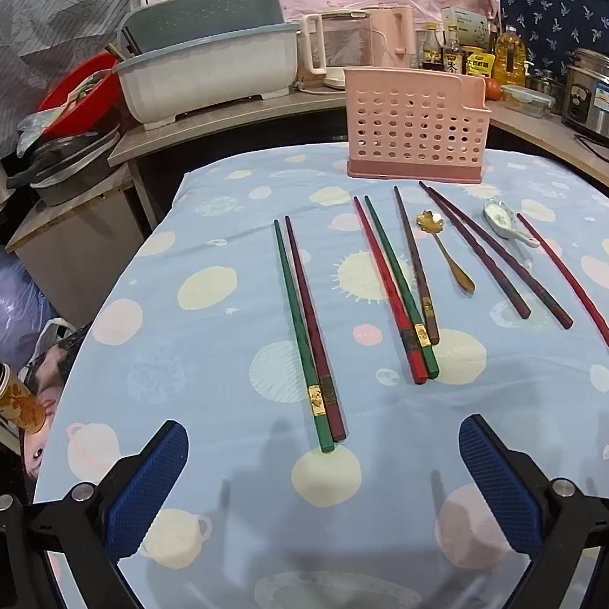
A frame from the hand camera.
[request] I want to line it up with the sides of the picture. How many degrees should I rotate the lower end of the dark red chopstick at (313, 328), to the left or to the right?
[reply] Turn it 13 degrees left.
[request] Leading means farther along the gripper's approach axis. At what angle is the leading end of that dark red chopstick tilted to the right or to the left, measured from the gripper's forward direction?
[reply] 12 degrees left.
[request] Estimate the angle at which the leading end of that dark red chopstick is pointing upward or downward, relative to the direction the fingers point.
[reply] 31 degrees up.
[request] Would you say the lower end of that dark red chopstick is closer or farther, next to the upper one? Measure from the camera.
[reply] Closer.
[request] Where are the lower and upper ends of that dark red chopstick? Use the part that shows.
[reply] (340, 441) and (286, 216)
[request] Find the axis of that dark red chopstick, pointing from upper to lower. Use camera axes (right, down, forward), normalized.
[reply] [0.15, 0.67, -0.72]
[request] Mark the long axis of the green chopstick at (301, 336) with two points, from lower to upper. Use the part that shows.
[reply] (328, 452) and (275, 219)
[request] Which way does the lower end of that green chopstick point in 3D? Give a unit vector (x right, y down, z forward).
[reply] [0.17, 0.66, -0.73]
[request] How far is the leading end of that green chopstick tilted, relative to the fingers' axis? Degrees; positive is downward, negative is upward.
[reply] -30
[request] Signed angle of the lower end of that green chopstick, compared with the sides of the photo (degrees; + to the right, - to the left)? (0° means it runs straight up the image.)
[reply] 13
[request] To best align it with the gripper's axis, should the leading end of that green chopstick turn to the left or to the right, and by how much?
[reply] Turn it 13 degrees right.
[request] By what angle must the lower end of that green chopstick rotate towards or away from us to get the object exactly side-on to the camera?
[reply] Turn it 49 degrees away from us.
